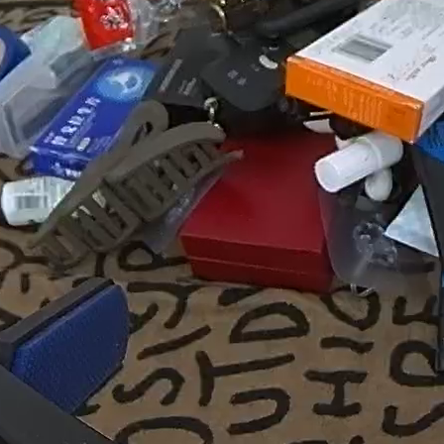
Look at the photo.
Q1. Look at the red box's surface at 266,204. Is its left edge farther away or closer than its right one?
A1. Farther away

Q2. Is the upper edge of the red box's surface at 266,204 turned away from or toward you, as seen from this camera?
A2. Away from me

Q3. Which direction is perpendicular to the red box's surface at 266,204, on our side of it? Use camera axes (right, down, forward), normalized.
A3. x=-0.20, y=-0.66, z=-0.72

